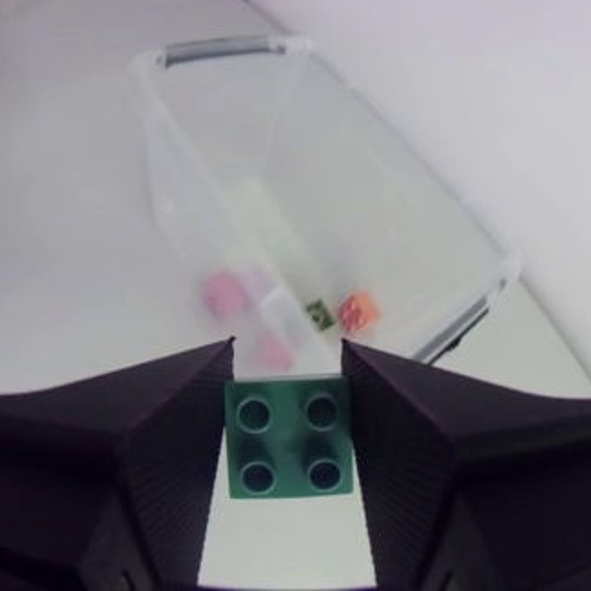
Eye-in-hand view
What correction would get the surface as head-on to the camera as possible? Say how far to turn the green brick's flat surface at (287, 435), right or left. 0 deg
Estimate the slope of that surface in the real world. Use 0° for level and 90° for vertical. 30 deg
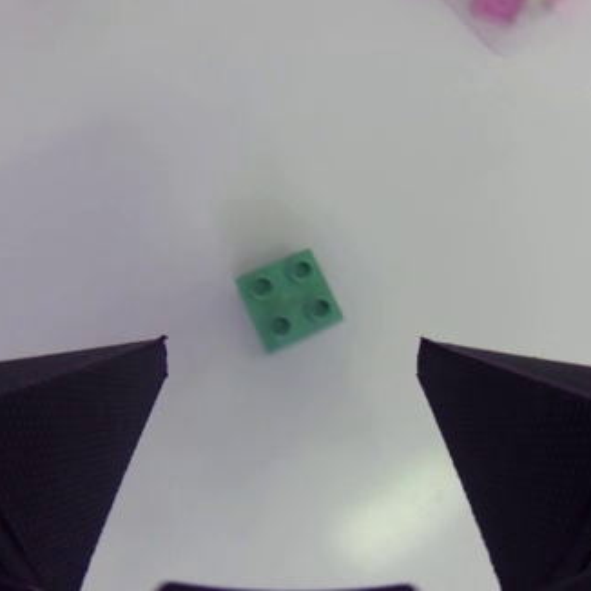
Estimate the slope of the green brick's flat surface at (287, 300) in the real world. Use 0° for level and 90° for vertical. 1 deg
